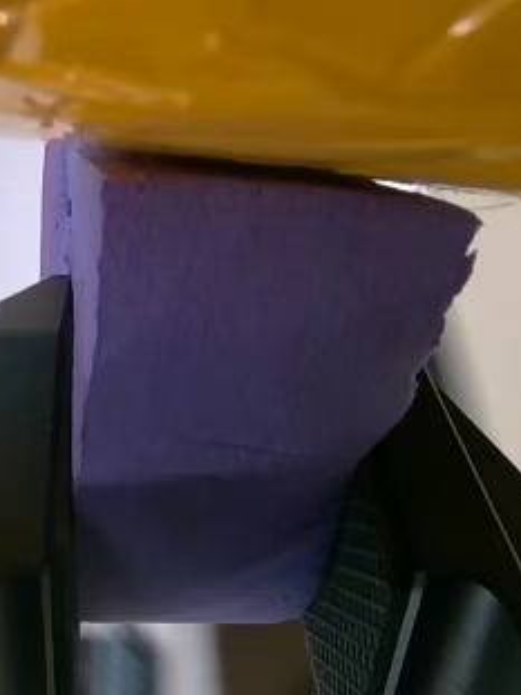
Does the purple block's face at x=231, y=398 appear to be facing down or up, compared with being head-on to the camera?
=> Down.
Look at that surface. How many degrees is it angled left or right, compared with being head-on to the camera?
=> Right by 14 degrees.
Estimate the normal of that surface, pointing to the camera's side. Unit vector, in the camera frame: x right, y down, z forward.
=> [0.22, 0.58, -0.79]
